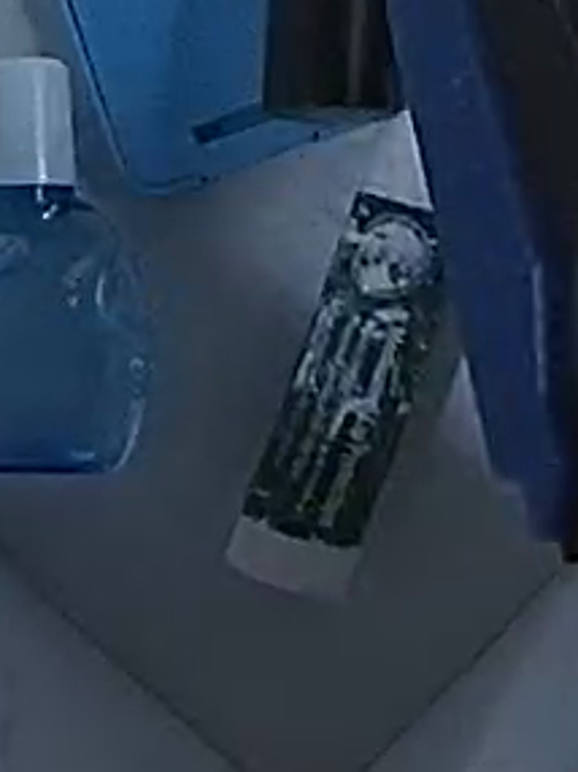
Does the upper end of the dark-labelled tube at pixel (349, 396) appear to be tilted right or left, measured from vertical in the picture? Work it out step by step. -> Ends: upper (415, 201); lower (277, 588)
Result: Right.
